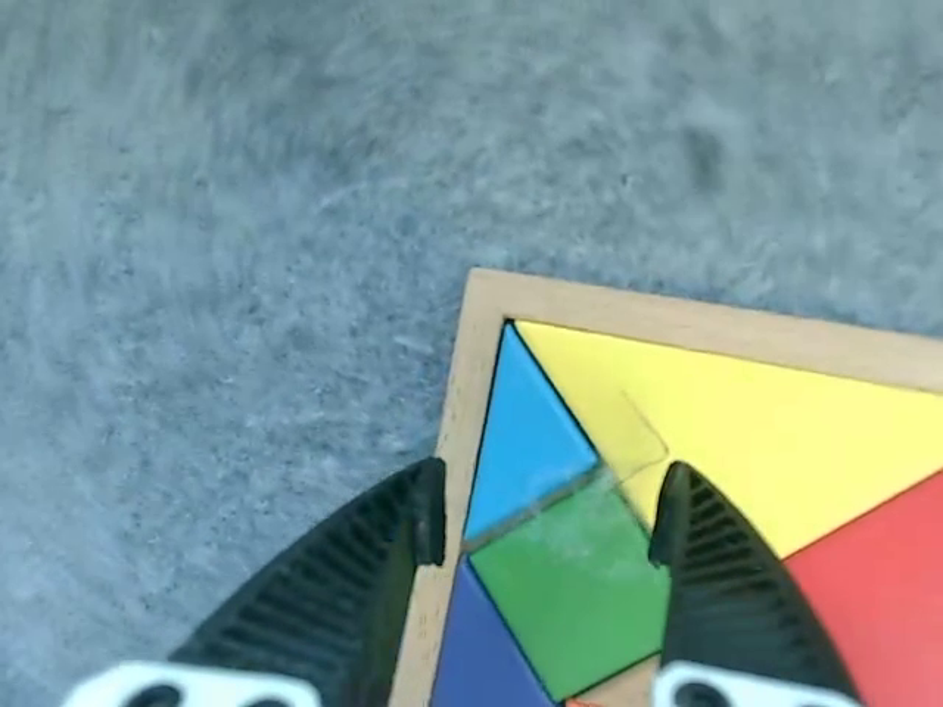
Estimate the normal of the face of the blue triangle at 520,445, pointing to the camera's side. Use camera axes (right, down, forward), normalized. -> [-0.28, -0.02, -0.96]
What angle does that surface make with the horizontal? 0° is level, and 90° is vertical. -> 2°
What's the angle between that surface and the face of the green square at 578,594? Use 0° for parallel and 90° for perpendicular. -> 0°
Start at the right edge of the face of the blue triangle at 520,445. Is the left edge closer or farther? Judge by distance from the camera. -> farther
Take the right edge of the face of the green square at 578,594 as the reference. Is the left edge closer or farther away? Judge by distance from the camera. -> farther away
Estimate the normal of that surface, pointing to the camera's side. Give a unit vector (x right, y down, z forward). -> [-0.28, -0.02, -0.96]
